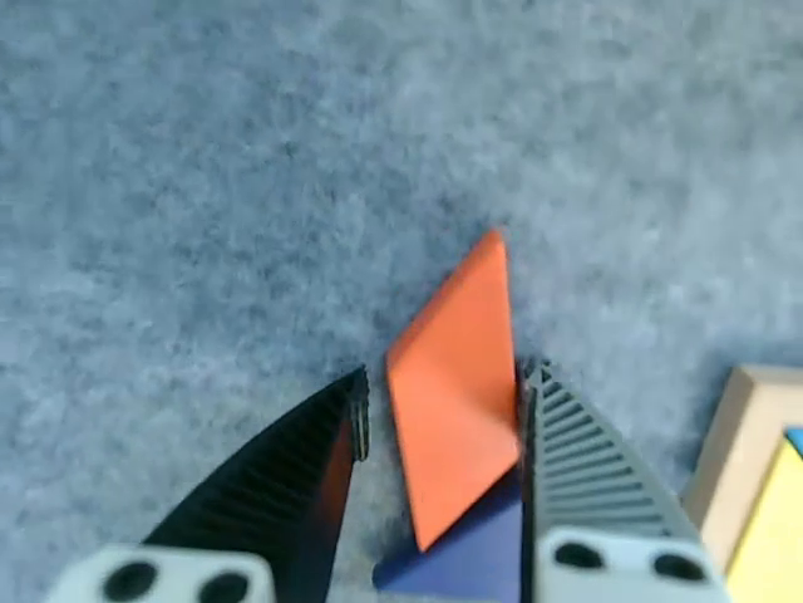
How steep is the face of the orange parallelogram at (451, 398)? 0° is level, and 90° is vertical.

2°

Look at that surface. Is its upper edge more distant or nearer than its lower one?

nearer

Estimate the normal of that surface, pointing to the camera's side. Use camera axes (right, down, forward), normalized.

(-0.01, 0.36, -0.93)

